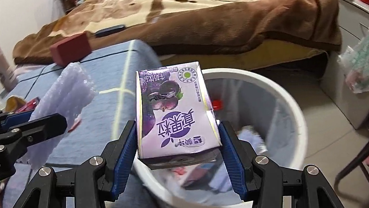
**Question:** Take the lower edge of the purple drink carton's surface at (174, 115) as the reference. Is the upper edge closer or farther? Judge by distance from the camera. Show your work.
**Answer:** Normal (right, down, forward): [-0.02, -0.50, -0.87]
Result: Farther.

